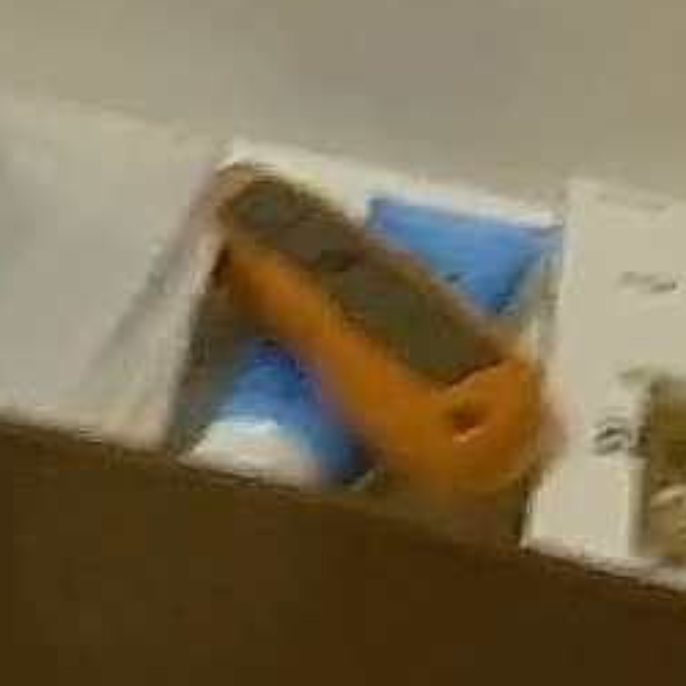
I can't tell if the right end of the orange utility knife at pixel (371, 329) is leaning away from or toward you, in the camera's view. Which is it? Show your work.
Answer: Ends: right (523, 478); left (215, 185)
Axis, left to right (right, down, forward): [0.45, 0.42, -0.79]
Result: toward me
